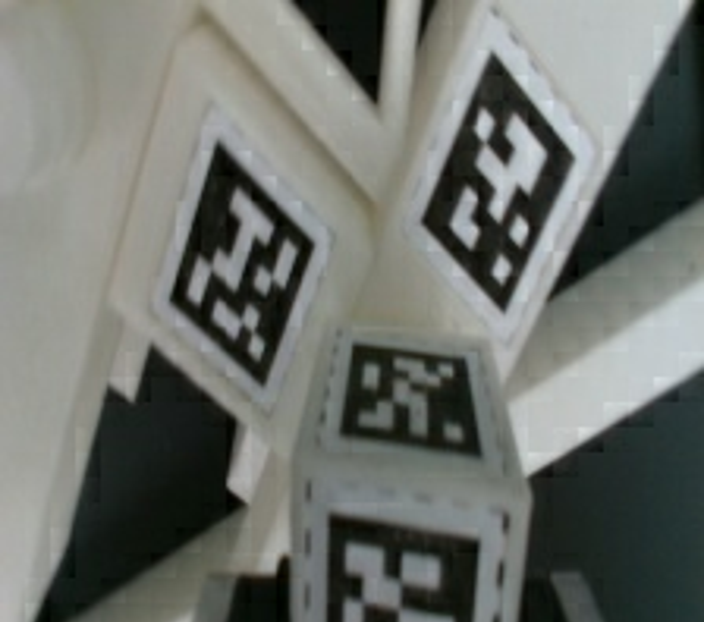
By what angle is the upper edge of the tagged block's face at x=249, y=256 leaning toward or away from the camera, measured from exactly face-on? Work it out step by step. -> Normal (right, down, forward): x=0.05, y=0.40, z=-0.92
Result: 20° toward
